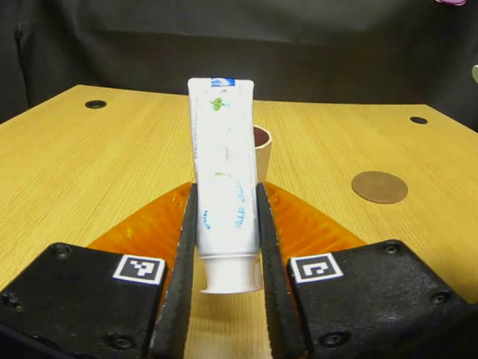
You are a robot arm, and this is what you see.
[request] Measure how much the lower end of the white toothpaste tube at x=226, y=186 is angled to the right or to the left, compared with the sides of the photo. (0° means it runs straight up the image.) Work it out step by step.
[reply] Ends: lower x=232, y=293; upper x=221, y=77
Result: 3 degrees right.
